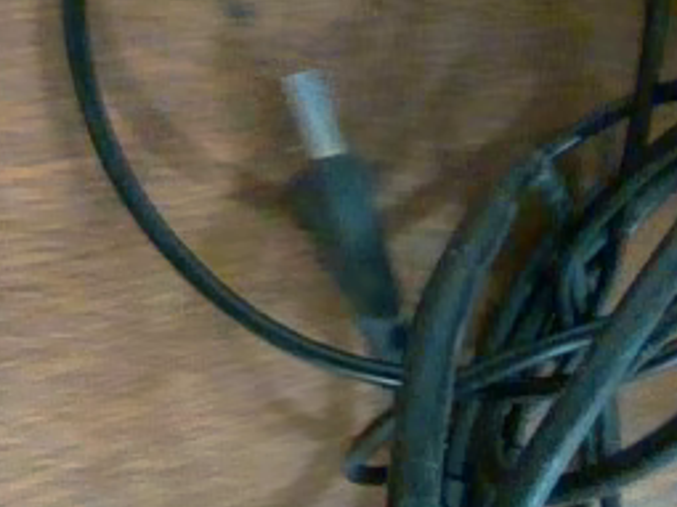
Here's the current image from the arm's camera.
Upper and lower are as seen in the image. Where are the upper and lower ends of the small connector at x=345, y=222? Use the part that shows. x=297, y=73 and x=391, y=361
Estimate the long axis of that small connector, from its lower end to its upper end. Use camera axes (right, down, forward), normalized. (-0.31, -0.95, -0.09)
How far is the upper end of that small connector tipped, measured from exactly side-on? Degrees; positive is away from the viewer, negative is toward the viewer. -4
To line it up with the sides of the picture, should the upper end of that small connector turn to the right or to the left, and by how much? turn it right by 18 degrees
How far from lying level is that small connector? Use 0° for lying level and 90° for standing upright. 1 degree
